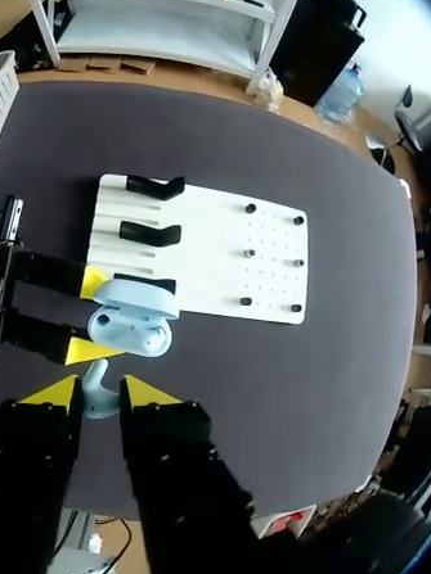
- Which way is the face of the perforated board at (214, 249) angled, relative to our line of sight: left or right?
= Right
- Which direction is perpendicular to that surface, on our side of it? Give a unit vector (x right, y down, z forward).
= (0.31, -0.07, -0.95)
